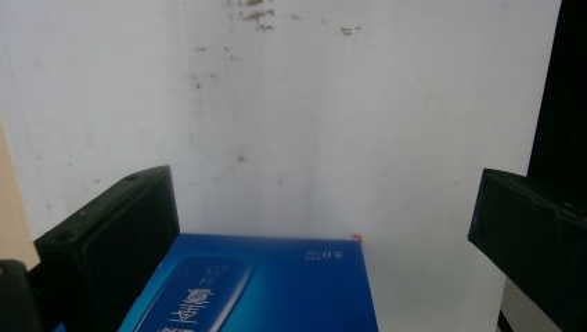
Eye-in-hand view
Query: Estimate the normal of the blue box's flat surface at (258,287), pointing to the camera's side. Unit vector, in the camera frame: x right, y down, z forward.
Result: [0.00, -0.97, -0.25]
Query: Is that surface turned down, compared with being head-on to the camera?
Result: No
